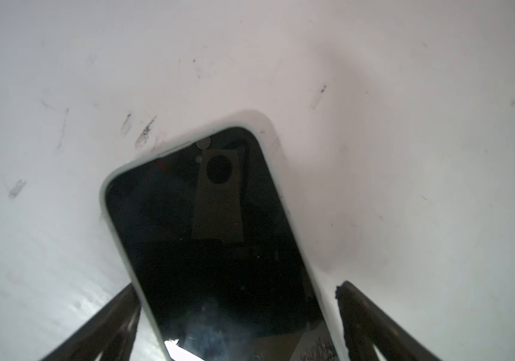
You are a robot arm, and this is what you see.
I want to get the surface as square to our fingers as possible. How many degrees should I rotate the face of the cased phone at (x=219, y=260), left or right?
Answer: turn it left by 5 deg
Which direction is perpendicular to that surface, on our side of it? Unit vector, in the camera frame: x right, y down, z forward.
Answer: (0.17, 0.04, -0.99)
